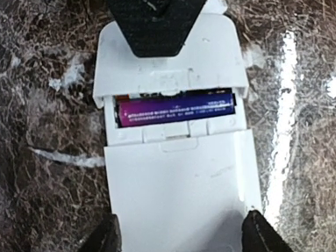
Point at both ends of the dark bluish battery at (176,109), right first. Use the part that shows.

(234,102) and (117,114)

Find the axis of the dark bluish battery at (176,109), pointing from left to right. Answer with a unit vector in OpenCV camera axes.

x=0.99, y=-0.10, z=-0.02

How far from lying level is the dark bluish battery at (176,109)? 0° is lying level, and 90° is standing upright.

0 deg

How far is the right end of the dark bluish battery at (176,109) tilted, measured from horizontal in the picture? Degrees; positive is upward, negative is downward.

6

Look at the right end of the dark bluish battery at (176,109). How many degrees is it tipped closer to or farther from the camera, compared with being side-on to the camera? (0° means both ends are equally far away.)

0 deg

